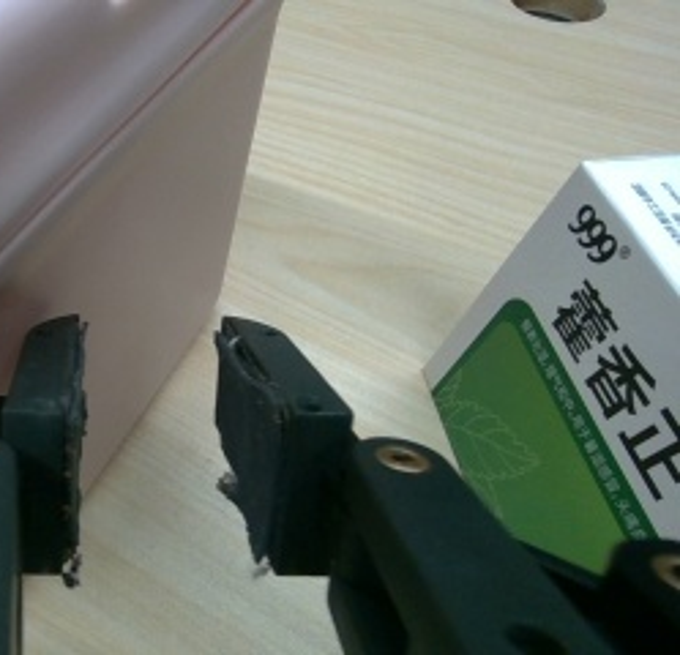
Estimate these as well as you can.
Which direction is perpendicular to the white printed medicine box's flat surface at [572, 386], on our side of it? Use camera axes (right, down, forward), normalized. [-0.94, 0.04, -0.35]
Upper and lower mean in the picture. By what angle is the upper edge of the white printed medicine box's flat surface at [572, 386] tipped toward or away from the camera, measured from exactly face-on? toward by 6 deg
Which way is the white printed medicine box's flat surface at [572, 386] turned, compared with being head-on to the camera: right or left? left
